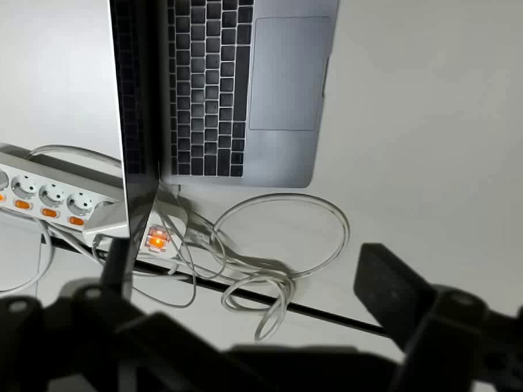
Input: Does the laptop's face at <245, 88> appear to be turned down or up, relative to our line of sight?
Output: Down.
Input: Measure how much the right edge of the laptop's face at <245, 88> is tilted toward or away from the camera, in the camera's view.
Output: Away from the camera by 3°.
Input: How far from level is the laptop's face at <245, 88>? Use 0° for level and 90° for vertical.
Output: 2°.
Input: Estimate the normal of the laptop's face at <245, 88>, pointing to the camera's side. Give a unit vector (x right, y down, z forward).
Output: (0.08, 0.45, -0.89)
